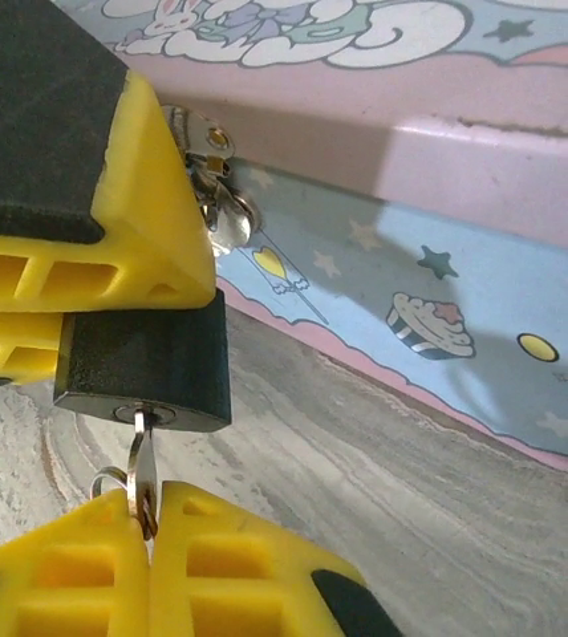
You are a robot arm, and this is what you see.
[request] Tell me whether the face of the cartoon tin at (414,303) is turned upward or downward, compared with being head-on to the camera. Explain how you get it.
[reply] Normal (right, down, forward): [-0.58, 0.70, -0.41]
Result: Down.
